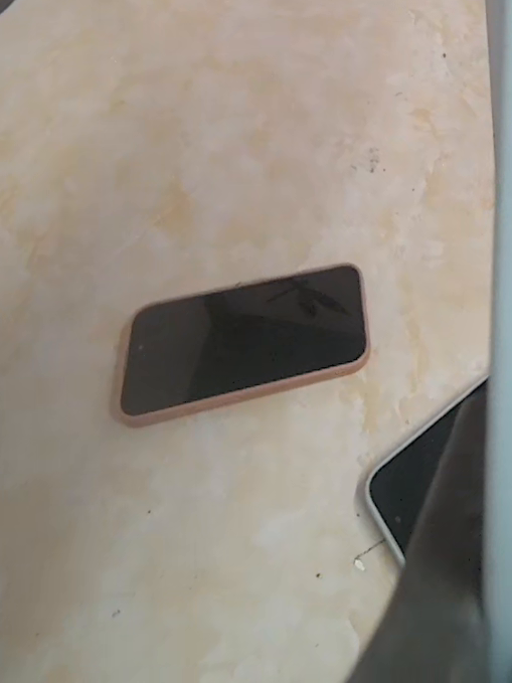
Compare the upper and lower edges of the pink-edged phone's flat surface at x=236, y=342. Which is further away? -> Upper.
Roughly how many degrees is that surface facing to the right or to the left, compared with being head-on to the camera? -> 15 deg left.
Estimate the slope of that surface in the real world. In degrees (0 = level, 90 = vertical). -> 1 deg.
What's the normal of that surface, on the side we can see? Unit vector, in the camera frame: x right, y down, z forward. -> [-0.20, -0.48, -0.85]
